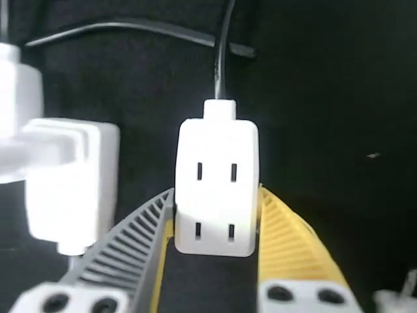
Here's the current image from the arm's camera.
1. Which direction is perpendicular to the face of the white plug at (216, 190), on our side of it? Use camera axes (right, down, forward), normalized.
(-0.06, 0.04, -1.00)
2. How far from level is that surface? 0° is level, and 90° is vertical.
3°
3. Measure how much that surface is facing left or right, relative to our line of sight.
Left by 2°
